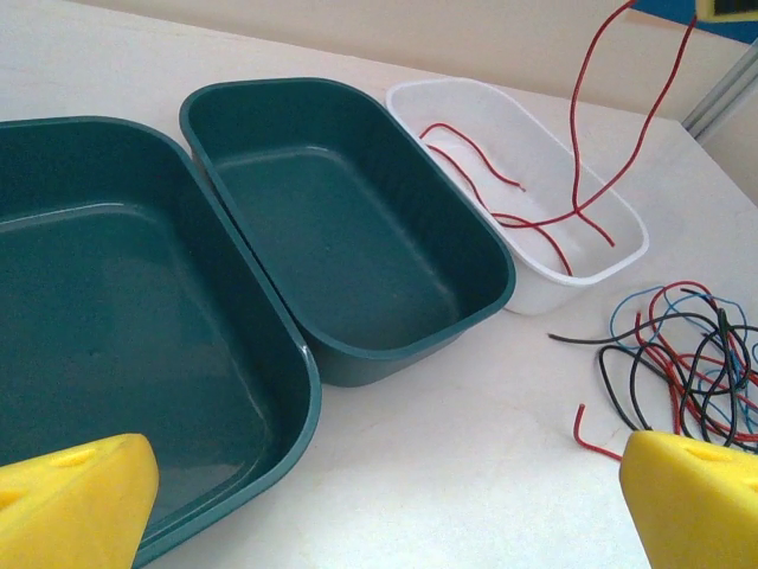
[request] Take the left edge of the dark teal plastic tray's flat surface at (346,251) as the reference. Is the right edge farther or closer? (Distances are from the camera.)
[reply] farther
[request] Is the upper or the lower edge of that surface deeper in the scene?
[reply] upper
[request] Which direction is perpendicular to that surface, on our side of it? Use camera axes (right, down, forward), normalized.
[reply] x=0.29, y=-0.58, z=-0.76
